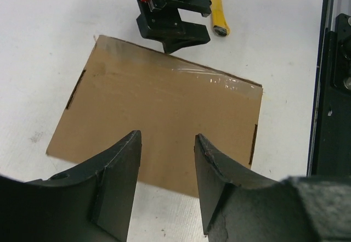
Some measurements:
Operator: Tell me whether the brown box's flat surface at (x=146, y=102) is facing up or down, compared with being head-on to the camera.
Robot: Up.
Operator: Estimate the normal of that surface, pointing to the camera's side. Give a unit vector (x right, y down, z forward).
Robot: (0.14, -0.17, -0.97)
